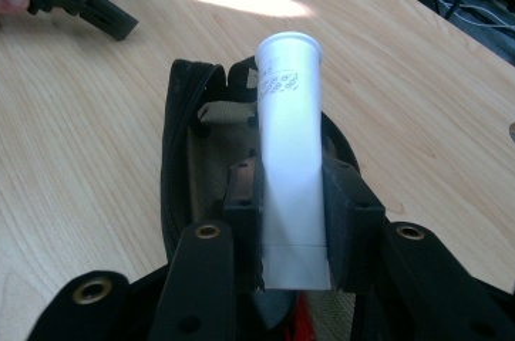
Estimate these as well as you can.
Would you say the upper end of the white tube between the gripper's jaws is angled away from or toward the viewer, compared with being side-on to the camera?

away

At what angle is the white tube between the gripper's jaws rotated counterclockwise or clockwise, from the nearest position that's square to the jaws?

CCW by 1°

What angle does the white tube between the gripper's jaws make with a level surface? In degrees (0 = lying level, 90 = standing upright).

13°

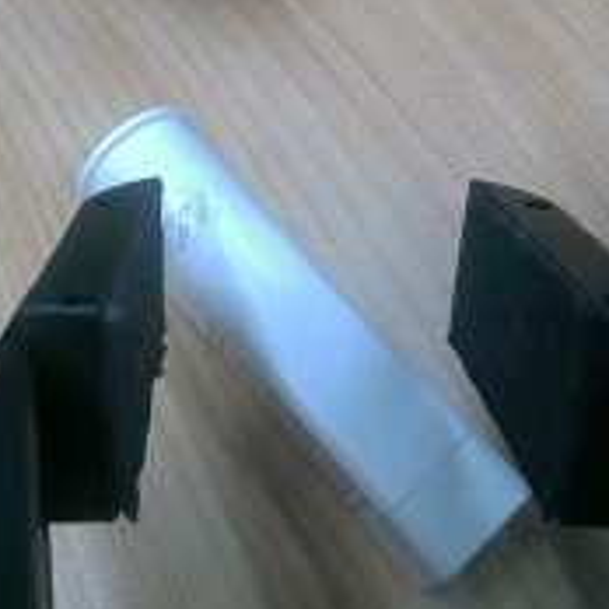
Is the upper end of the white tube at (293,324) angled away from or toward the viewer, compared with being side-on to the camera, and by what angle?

away by 14°

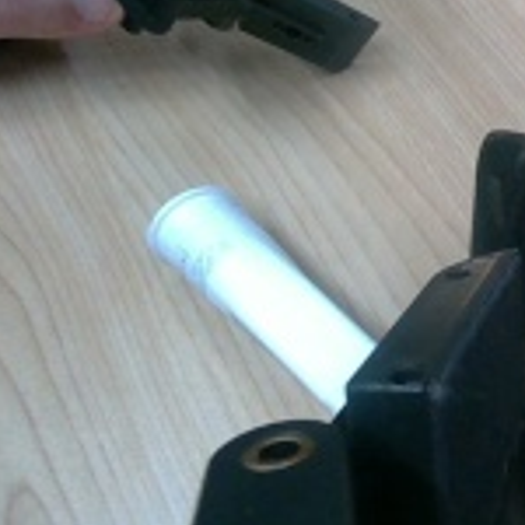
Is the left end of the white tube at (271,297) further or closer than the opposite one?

further

